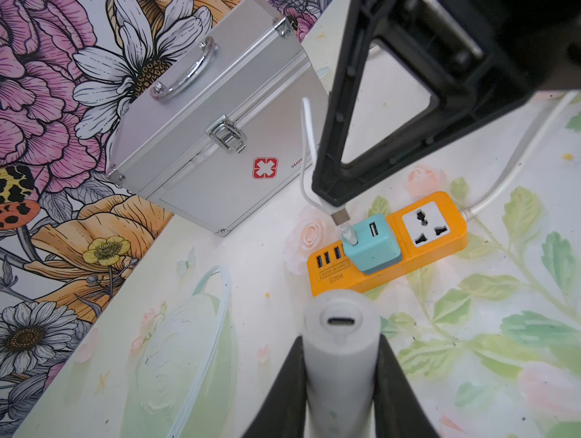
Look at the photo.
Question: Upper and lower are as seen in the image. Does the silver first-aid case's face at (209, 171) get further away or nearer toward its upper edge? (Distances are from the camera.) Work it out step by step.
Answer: Normal (right, down, forward): (0.30, 0.68, -0.67)
Result: nearer

